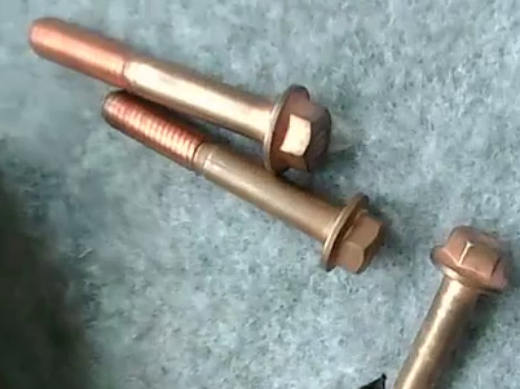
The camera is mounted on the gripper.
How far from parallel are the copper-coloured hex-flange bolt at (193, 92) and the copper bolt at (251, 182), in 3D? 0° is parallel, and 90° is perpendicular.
6°
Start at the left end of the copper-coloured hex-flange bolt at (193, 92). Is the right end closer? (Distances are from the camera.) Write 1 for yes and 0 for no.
1
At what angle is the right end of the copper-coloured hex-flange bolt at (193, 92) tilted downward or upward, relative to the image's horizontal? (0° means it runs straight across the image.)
Down by 21°
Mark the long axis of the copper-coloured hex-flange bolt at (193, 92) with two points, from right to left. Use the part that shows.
(328, 146) and (30, 29)
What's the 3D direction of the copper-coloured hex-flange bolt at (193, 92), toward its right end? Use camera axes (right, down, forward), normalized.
(0.85, 0.33, -0.41)
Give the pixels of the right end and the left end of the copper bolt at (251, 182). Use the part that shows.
(375, 250) and (104, 100)
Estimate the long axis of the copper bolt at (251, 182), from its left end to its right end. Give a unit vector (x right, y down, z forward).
(0.81, 0.44, -0.40)
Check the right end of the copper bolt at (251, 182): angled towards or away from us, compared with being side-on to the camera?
Towards
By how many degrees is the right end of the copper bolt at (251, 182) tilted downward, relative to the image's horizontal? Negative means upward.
29
